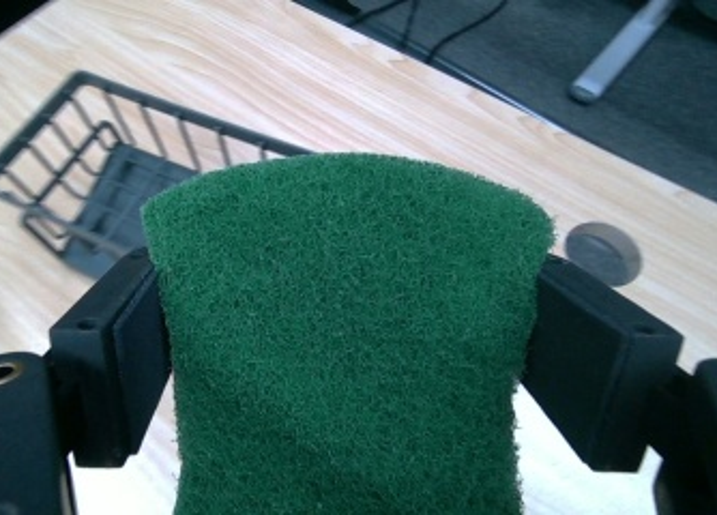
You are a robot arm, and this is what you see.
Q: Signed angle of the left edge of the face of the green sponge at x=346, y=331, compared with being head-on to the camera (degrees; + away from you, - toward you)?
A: -6
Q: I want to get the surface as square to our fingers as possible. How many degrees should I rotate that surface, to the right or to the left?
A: 0 deg
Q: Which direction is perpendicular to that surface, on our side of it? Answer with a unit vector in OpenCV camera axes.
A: [0.13, -0.07, -0.99]
